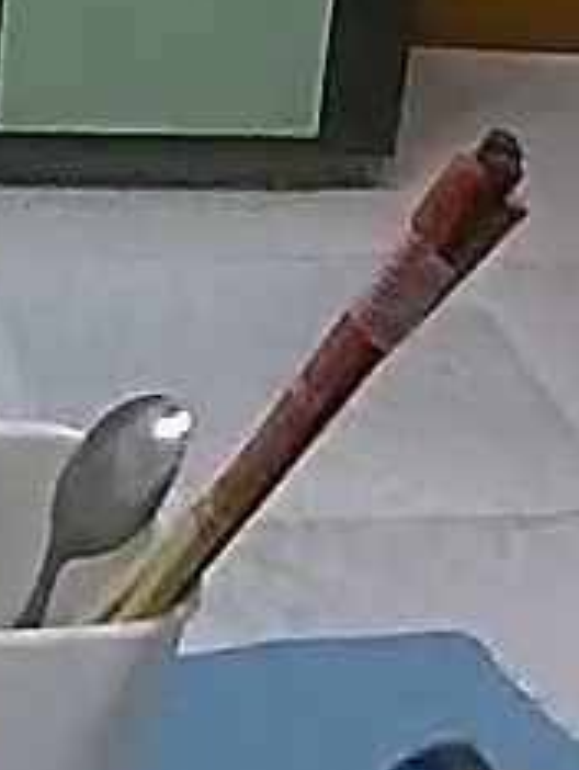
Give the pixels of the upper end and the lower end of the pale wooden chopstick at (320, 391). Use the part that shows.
(518, 142) and (112, 634)
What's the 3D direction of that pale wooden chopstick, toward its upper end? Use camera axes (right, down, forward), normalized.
x=0.56, y=-0.67, z=-0.48
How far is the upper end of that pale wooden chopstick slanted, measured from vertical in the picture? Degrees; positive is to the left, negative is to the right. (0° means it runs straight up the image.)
-40
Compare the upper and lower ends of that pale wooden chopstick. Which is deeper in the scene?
Lower
